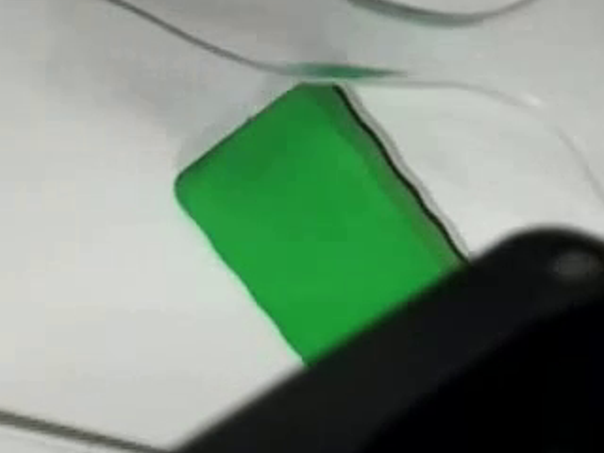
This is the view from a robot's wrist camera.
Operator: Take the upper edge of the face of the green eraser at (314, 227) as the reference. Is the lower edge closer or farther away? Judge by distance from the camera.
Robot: farther away
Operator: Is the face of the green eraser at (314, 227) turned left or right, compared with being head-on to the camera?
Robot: left
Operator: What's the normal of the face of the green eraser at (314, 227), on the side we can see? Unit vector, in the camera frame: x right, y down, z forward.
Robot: [-0.30, 0.31, -0.90]
